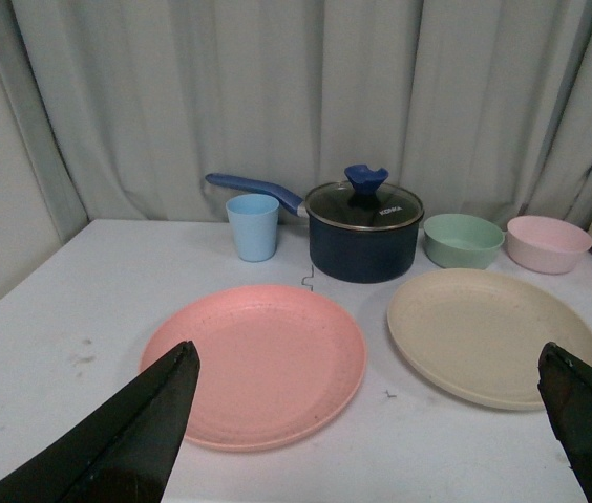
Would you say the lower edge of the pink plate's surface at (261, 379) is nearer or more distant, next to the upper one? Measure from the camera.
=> nearer
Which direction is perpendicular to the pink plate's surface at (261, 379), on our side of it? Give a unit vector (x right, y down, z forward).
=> (0.00, -0.87, -0.50)
